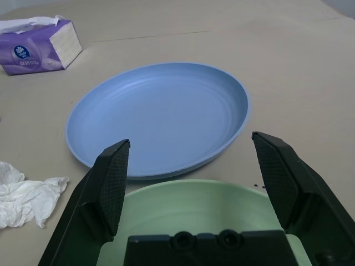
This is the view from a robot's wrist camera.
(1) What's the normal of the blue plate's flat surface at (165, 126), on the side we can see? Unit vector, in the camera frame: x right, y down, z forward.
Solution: x=-0.11, y=-0.71, z=-0.70
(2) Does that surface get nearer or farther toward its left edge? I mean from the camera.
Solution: Farther.
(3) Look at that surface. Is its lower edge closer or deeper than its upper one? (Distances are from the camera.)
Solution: Closer.
